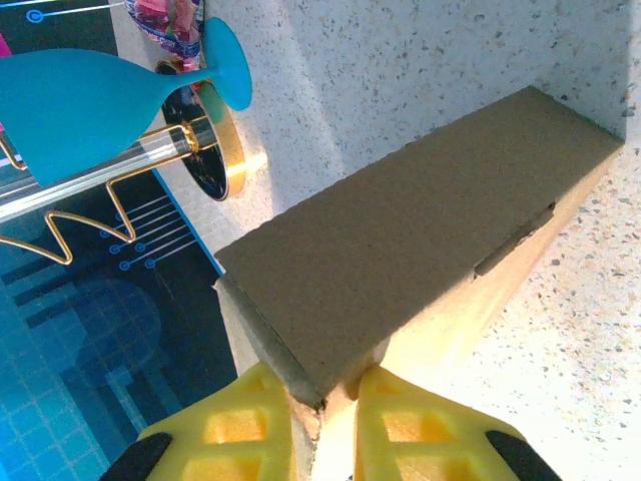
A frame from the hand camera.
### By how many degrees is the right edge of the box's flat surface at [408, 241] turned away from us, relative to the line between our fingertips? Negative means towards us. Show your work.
Normal (right, down, forward): [0.11, -0.61, -0.79]
Line between the fingertips: [1.00, -0.01, -0.01]
Result: 7

